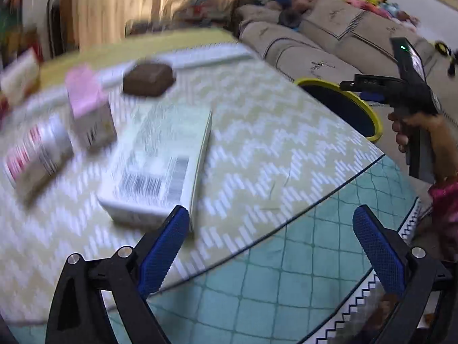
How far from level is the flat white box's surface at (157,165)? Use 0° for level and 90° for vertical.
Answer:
4°.
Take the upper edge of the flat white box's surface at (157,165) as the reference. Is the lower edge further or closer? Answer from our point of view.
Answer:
Closer.
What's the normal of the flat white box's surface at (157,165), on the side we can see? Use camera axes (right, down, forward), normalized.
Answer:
(0.03, -0.60, -0.80)
